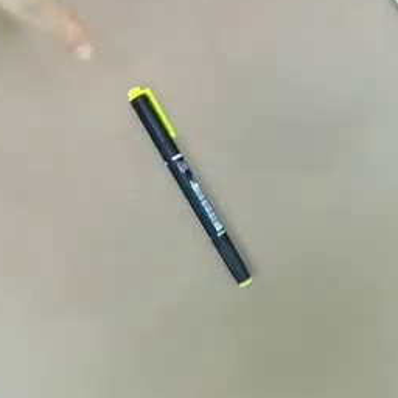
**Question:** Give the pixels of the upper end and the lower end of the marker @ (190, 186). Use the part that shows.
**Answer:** (134, 88) and (245, 285)

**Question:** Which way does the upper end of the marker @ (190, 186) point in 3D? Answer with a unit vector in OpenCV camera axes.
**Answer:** (-0.49, -0.87, -0.03)

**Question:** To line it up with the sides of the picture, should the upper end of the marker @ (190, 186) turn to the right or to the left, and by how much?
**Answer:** Turn it 29° to the right

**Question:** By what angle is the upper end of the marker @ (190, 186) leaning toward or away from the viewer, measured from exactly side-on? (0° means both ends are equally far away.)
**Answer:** 0°

